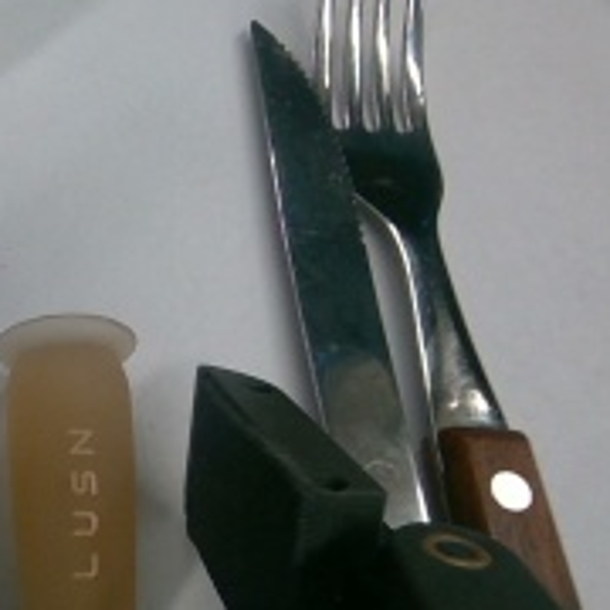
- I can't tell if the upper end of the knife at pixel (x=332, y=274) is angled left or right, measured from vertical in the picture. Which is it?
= left
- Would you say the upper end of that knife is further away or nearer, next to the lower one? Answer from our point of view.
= further away
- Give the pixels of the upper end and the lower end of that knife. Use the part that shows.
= (x=268, y=18) and (x=392, y=525)
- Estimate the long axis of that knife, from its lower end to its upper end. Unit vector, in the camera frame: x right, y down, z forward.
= x=-0.19, y=-0.86, z=0.47
